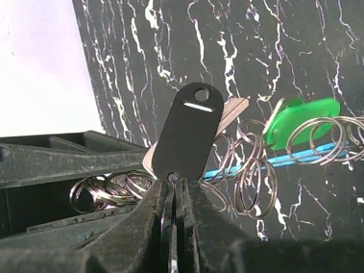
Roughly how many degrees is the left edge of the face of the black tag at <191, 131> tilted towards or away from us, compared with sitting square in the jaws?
1 degree away from us.
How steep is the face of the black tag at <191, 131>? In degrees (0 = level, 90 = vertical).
59 degrees.
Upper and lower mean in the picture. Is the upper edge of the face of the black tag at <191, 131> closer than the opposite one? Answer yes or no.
No.
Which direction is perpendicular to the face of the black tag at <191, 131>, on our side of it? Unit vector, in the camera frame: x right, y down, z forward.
[0.01, -0.17, -0.99]
